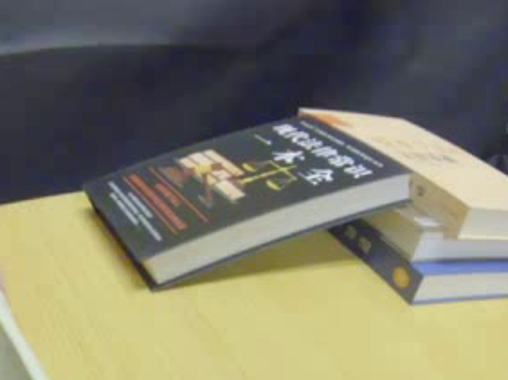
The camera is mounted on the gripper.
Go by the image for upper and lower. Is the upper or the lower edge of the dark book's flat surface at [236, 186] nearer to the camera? The lower edge
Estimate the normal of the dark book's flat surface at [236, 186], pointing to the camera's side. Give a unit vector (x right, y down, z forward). x=-0.14, y=-0.82, z=-0.55
